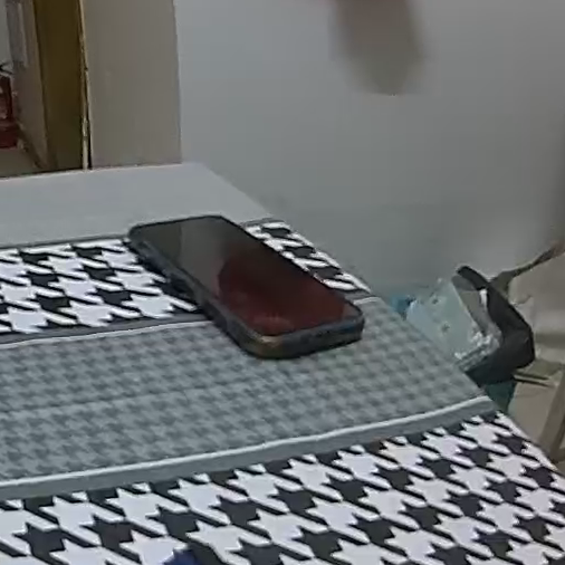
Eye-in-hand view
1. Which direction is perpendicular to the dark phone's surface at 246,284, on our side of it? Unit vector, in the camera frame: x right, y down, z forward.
x=0.11, y=-0.90, z=-0.42
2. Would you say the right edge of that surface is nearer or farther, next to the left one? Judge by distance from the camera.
farther
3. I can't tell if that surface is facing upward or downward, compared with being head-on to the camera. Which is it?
upward
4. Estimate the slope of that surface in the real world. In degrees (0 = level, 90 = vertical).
1°
